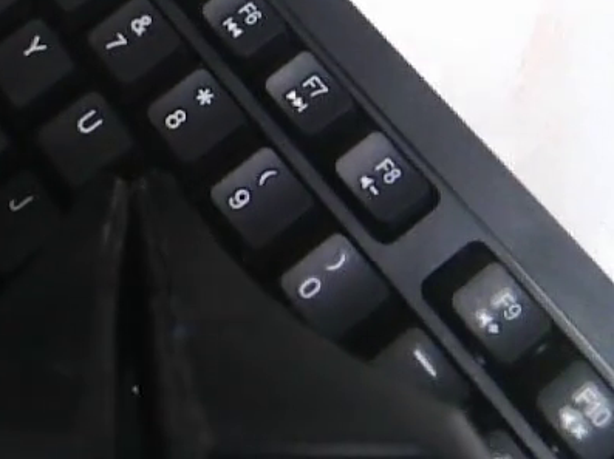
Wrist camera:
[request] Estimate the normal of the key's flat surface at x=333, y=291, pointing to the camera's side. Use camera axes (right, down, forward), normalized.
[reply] [0.19, -0.06, -0.98]
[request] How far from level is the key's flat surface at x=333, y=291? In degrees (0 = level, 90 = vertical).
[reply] 3°
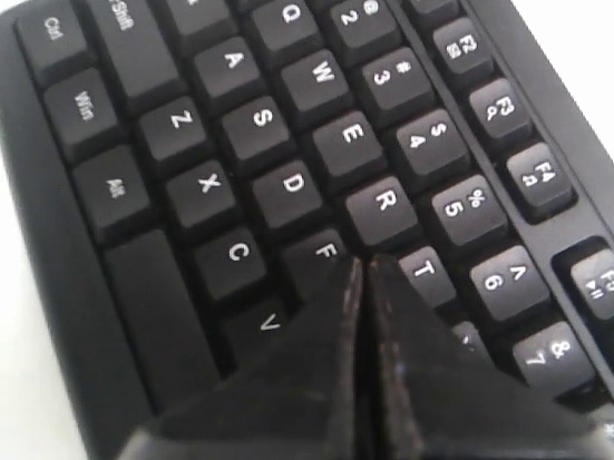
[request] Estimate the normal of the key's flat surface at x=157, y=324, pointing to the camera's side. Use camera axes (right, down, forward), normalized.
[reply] [-0.23, -0.09, -0.97]
